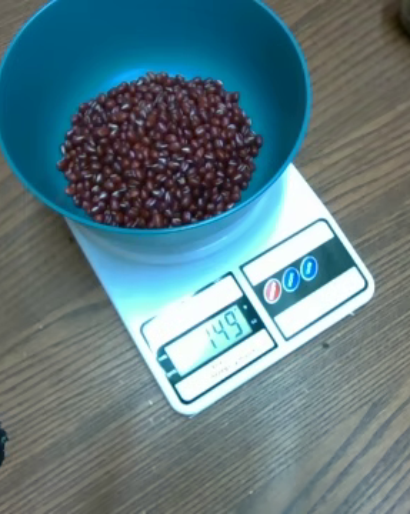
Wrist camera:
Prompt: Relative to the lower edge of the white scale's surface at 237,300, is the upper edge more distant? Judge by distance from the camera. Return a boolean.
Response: true

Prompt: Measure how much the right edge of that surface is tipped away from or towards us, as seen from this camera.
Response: 5 degrees away

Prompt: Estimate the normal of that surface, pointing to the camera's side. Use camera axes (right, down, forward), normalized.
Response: x=0.02, y=-0.25, z=-0.97

